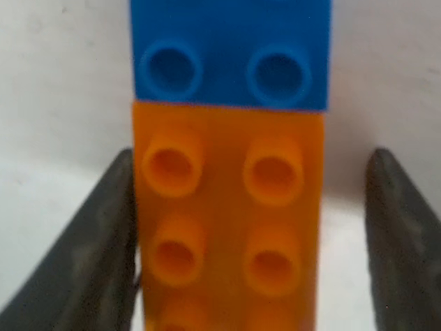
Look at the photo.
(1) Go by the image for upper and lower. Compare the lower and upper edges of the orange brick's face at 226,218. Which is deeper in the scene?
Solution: the lower edge
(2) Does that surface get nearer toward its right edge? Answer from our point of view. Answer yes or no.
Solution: yes
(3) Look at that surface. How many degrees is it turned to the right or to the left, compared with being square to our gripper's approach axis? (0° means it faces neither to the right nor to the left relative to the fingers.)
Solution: to the left by 5°
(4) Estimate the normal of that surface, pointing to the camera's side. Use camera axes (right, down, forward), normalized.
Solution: [-0.13, 0.61, -0.78]
